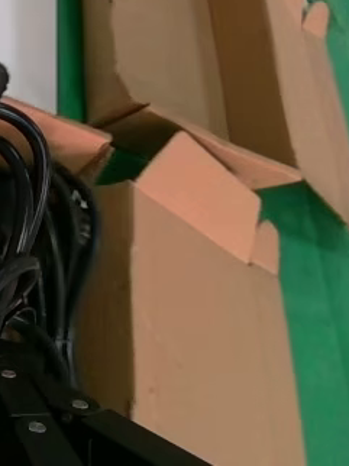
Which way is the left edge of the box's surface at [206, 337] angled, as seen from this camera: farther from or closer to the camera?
closer
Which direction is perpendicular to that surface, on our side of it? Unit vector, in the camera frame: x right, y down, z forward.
(0.89, -0.16, -0.42)
